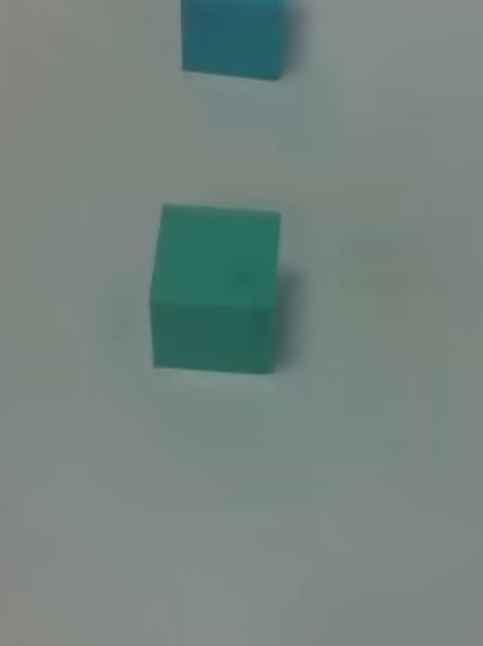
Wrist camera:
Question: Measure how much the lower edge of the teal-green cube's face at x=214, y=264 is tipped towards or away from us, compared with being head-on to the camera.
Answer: Towards by 35 degrees.

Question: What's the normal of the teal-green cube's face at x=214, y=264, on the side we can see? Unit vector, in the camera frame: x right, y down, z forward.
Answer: (0.03, -0.53, -0.85)

